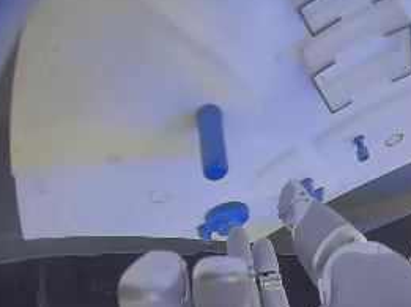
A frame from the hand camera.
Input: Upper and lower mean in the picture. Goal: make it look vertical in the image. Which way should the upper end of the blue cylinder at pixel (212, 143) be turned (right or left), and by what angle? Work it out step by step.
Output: Ends: upper (208, 105); lower (217, 180)
Result: Turn it 7° right.
